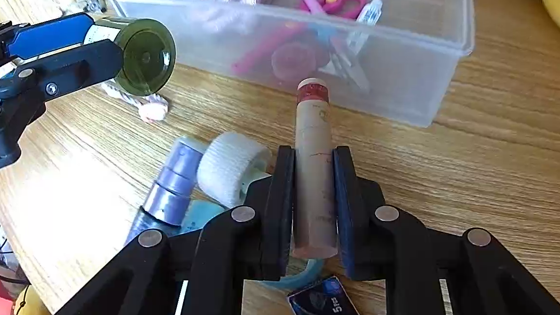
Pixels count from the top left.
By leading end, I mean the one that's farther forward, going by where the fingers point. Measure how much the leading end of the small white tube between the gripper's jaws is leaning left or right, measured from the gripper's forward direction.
0°
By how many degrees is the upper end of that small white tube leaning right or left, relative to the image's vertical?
Left by 1°
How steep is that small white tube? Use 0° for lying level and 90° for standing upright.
11°
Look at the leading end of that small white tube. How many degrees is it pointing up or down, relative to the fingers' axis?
Up by 24°
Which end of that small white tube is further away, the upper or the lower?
The upper end
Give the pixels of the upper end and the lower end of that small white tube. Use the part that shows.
<312, 78> and <314, 258>
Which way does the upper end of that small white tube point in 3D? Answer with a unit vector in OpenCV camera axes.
(0.07, -0.80, 0.60)
